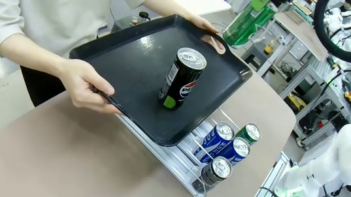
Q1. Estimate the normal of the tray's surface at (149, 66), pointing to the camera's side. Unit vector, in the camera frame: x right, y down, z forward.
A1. x=0.31, y=-0.59, z=-0.75

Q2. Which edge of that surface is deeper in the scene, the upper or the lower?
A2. Upper.

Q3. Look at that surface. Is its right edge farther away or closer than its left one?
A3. Farther away.

